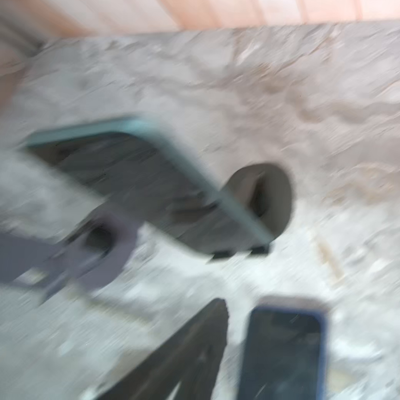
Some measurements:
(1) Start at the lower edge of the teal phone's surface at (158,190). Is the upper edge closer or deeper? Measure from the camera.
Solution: Closer.
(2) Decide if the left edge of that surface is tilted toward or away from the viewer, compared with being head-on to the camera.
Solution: Away from the viewer.
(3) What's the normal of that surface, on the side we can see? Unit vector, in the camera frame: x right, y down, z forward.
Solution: (-0.25, 0.86, -0.45)
